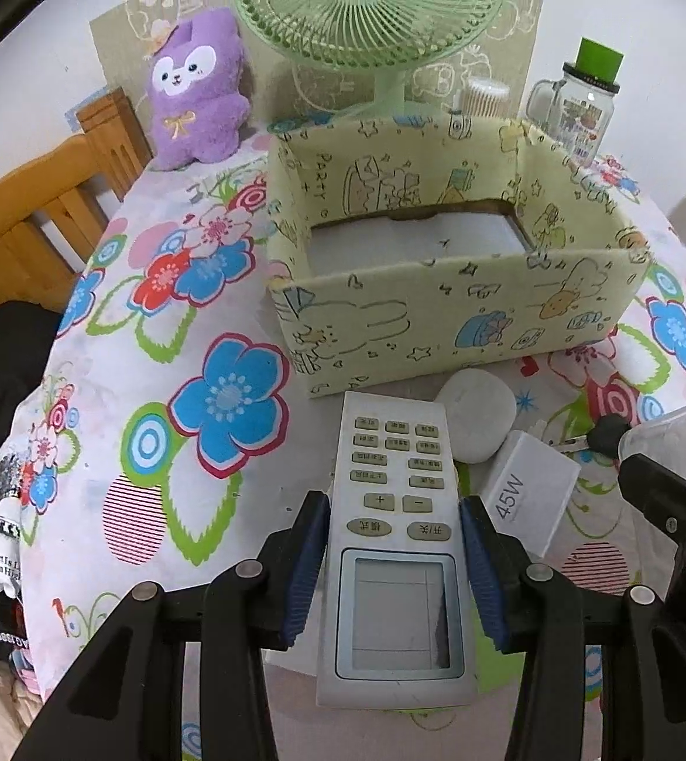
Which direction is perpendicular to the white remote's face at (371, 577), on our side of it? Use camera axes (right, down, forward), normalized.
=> (0.08, -0.72, -0.68)
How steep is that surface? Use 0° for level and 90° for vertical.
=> 23°
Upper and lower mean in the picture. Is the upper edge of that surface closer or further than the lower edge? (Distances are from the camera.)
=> further
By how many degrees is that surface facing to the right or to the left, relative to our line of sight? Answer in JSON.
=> {"direction": "right", "degrees": 8}
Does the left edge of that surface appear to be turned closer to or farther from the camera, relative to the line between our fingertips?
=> closer
